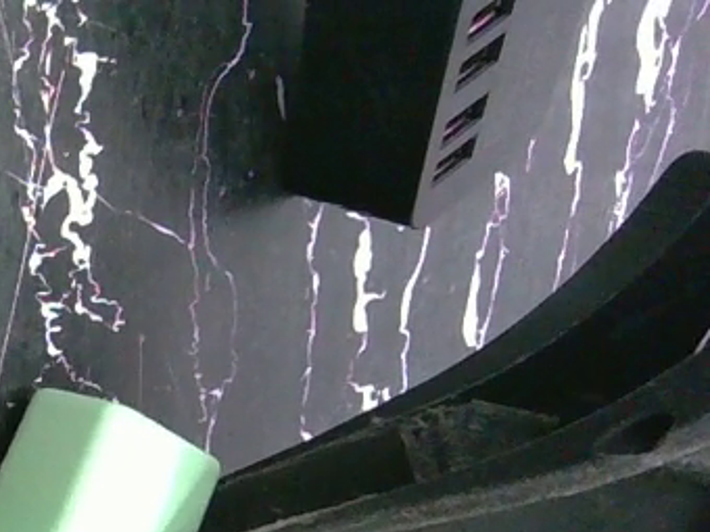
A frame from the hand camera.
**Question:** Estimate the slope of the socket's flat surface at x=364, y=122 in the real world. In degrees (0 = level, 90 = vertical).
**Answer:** 80 degrees

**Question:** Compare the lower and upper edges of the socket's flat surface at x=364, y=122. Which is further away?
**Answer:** Lower

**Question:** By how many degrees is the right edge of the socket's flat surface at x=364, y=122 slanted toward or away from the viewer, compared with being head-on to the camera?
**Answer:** Toward by 38 degrees

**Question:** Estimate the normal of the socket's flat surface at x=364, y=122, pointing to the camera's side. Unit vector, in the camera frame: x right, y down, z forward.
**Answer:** x=-0.58, y=0.44, z=-0.69

